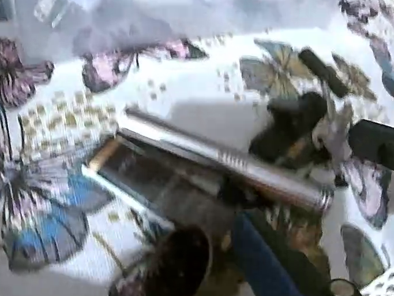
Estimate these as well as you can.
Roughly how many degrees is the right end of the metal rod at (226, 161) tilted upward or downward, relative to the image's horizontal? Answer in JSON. {"direction": "down", "degrees": 23}
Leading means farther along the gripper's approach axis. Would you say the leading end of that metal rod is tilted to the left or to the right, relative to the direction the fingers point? Left.
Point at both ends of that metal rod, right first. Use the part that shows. (330, 205) and (119, 117)
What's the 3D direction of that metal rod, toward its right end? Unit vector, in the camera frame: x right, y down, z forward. x=0.92, y=0.38, z=0.04
